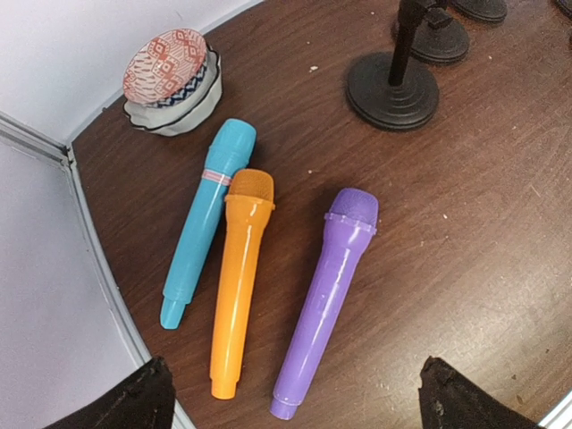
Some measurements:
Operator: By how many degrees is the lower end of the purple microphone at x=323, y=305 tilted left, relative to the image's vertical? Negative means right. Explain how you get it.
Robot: Ends: lower x=279, y=418; upper x=361, y=190
Result: 20
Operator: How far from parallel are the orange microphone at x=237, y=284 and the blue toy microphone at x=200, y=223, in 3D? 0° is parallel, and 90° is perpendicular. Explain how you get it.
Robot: Ends: upper x=256, y=170; lower x=222, y=399
Axis, lower to upper (right, down, forward): x=0.16, y=-0.98, z=0.10
Other ends: upper x=242, y=120; lower x=166, y=329
Other axis, lower to upper: x=0.35, y=-0.93, z=0.06
Result: 12°
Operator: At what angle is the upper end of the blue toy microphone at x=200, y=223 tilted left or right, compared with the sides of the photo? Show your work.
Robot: Ends: upper x=242, y=120; lower x=166, y=329
Result: right by 20°
